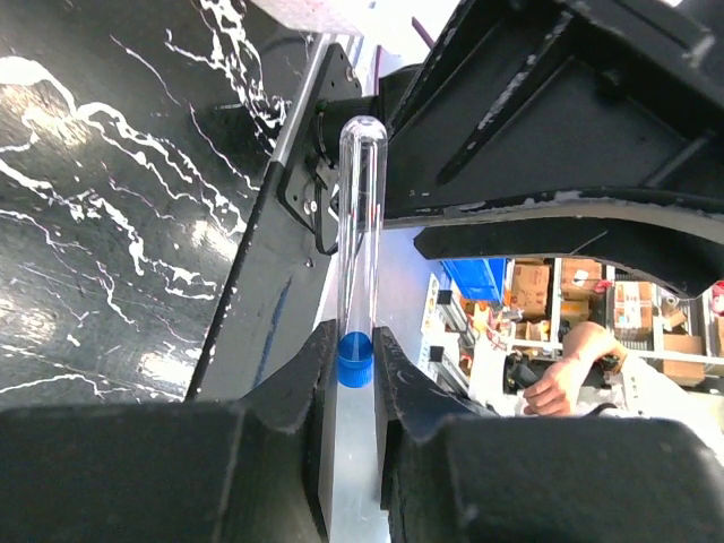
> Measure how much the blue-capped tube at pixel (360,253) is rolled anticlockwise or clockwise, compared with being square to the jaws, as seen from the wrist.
3 deg clockwise
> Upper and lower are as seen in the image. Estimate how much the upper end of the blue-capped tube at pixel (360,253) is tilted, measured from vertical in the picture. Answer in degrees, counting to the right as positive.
3
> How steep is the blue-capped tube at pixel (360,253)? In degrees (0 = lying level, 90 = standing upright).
9 deg
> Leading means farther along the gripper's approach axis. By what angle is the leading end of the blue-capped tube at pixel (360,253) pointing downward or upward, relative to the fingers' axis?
58 deg up
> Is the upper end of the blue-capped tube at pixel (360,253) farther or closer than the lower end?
closer
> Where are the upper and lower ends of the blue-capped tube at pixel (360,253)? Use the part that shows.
(367,116) and (353,387)
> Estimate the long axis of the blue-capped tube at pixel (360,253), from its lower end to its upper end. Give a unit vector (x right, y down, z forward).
(0.05, -0.96, -0.29)
